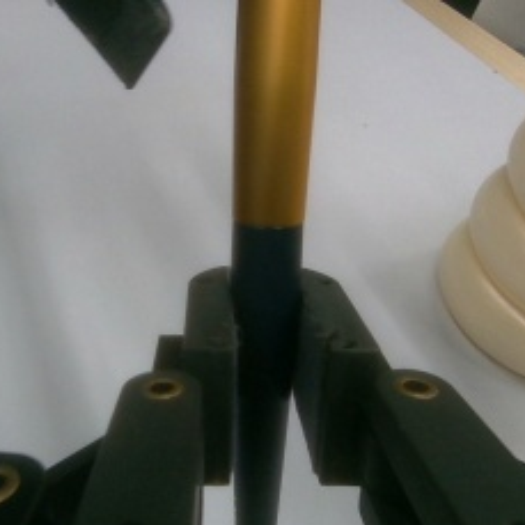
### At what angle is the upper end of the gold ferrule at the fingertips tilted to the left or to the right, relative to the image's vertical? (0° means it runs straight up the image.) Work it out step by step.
Ends: upper (278, 0); lower (267, 226)
Result: Right by 3 degrees

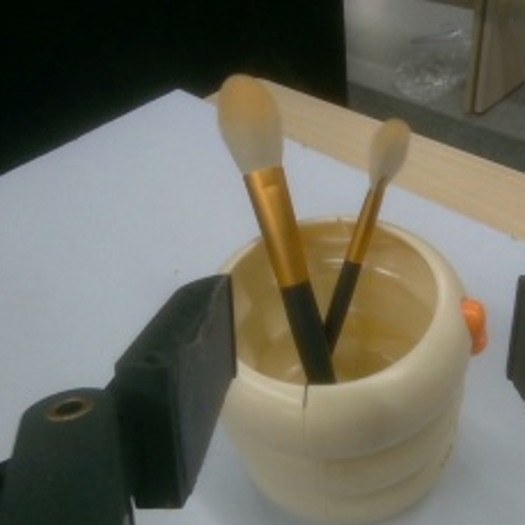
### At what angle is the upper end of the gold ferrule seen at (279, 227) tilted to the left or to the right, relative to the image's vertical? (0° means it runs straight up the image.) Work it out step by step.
Ends: upper (262, 169); lower (295, 284)
Result: Left by 16 degrees

